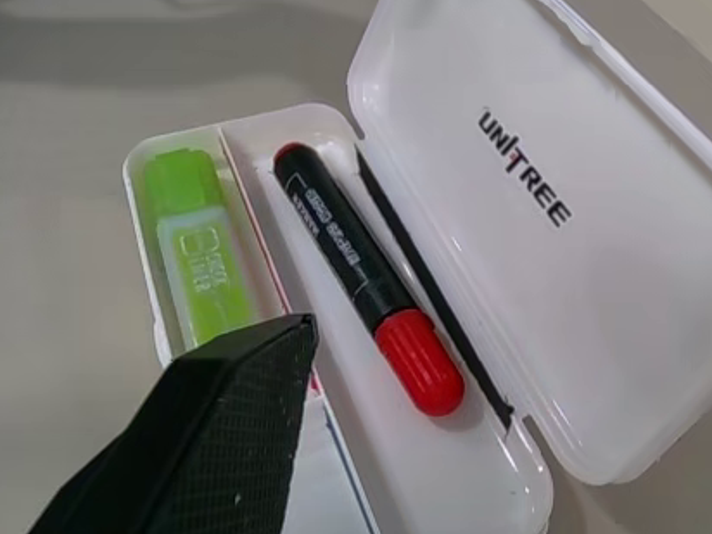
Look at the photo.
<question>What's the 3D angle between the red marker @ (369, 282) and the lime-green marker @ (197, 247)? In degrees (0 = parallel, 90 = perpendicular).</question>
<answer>6 deg</answer>
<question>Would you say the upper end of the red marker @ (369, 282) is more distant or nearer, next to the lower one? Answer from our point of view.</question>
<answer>More distant</answer>
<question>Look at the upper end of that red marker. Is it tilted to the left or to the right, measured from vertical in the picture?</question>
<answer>To the left</answer>
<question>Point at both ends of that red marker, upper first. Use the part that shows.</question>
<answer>(285, 146) and (451, 412)</answer>
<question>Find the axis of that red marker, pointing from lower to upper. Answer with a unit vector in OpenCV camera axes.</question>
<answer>x=-0.42, y=-0.68, z=0.60</answer>
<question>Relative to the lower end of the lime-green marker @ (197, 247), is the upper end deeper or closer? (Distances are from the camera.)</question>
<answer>Deeper</answer>
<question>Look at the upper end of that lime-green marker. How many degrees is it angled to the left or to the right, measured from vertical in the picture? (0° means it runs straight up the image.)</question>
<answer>16 deg to the left</answer>
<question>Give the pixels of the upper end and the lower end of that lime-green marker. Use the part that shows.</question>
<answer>(171, 151) and (223, 339)</answer>
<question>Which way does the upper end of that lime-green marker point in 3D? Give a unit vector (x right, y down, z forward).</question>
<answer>x=-0.32, y=-0.71, z=0.63</answer>
